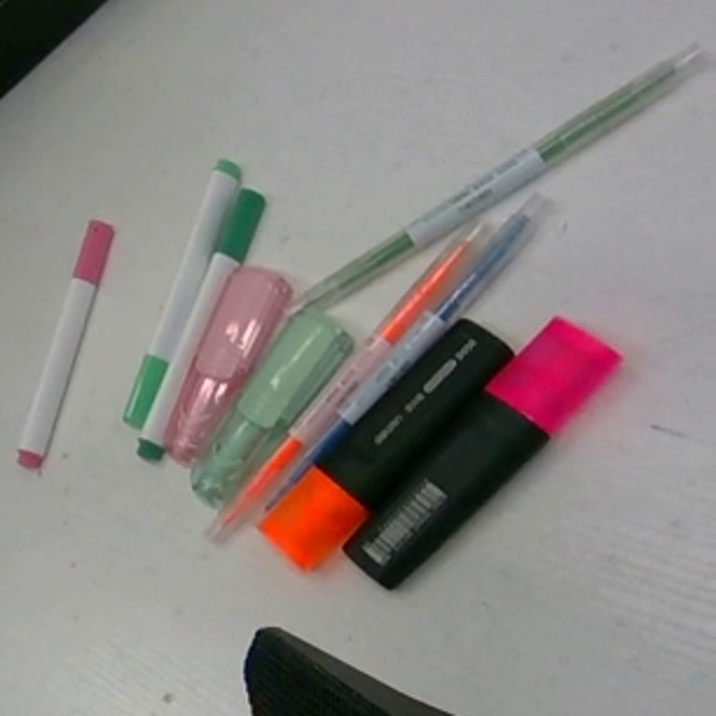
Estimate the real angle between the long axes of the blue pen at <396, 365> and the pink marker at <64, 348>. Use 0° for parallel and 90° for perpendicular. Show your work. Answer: Ends: upper <548, 201>; lower <265, 506>
Axis, lower to upper (right, down, forward): [0.65, -0.75, 0.11]
Other ends: upper <103, 222>; lower <26, 468>
Other axis, lower to upper: [0.23, -0.92, 0.30]
Result: 28°
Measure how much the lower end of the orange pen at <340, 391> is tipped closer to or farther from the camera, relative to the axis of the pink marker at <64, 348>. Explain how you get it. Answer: Ends: lower <213, 539>; upper <483, 223>
Axis, upper to lower (right, down, forward): [-0.62, 0.78, -0.09]
Other ends: lower <26, 468>; upper <103, 222>
Other axis, upper to lower: [-0.23, 0.92, -0.30]
Result: Farther by 12°
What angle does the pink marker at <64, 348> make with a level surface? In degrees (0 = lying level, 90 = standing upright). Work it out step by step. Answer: Ends: lower <26, 468>; upper <103, 222>
Axis, upper to lower (right, down, forward): [-0.23, 0.92, -0.30]
Up: [-0.29, -0.35, -0.89]
Result: 0°
